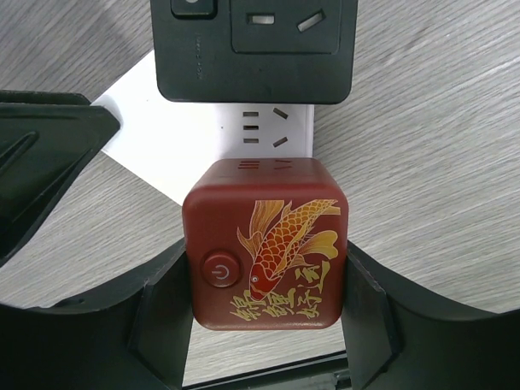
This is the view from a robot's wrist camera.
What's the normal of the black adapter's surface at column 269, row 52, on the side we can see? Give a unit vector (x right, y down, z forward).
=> (-0.15, 0.39, -0.91)
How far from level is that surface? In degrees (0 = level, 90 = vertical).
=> 5°
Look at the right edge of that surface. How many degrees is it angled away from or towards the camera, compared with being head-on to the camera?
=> Towards the camera by 7°
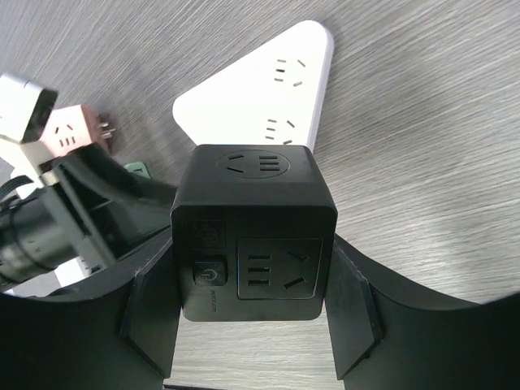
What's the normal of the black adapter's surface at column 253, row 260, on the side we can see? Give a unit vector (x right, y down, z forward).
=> (0.02, 0.44, -0.90)
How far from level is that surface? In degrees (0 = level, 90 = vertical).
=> 34°
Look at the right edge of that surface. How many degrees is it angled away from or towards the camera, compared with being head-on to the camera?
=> 0°
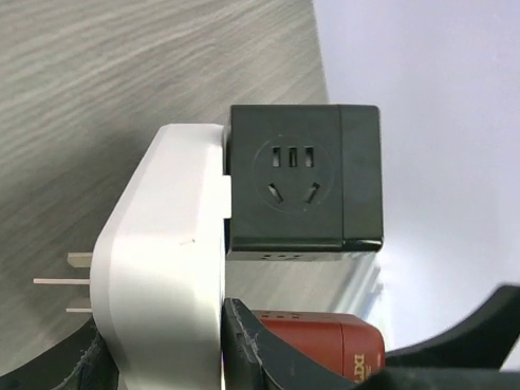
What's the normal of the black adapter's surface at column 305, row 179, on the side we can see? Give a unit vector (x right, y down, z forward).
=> (0.07, -0.23, -0.97)
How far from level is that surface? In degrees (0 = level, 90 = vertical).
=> 57°
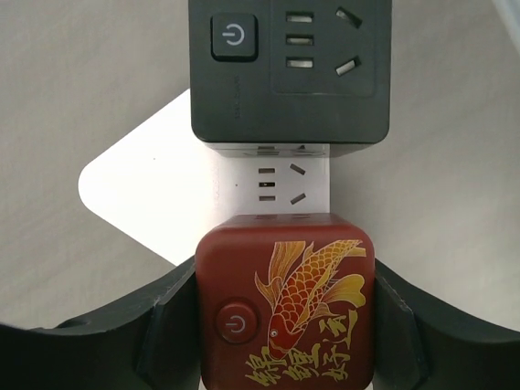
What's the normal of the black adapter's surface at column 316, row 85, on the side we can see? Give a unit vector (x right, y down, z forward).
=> (-0.02, 0.05, -1.00)
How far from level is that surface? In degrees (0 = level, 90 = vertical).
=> 13°
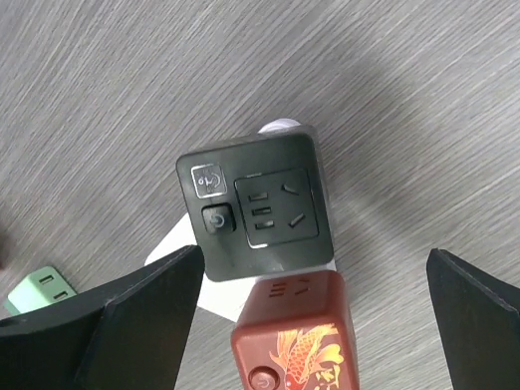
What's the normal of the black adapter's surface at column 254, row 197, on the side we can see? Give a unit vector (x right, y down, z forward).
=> (-0.15, 0.19, -0.97)
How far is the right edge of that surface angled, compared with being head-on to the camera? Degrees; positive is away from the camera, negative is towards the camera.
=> -10
